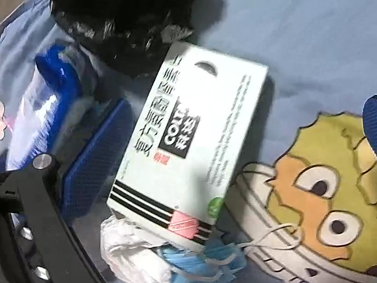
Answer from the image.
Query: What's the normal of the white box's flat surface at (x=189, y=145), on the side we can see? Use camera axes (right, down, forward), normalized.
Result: x=-0.31, y=-0.14, z=-0.94
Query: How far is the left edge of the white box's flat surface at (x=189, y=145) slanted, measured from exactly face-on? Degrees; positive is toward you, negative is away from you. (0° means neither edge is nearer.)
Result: -18
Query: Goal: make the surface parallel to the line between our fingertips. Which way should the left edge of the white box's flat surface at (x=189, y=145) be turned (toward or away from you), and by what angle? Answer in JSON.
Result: {"turn": "toward", "degrees": 7}
